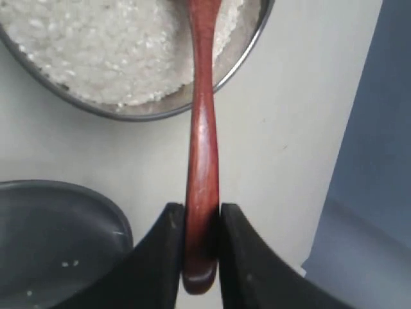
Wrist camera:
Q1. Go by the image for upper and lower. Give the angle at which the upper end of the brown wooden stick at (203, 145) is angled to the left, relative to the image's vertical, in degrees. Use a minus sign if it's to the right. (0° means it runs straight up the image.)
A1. 0

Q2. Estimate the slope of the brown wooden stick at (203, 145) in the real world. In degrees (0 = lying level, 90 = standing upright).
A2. 33°

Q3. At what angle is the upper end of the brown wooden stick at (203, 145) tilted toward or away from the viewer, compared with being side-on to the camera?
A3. 12° away from the viewer

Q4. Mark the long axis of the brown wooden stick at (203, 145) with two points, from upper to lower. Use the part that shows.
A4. (203, 0) and (202, 293)

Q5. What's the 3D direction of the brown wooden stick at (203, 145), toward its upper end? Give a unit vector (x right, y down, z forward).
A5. [0.00, -0.99, 0.15]

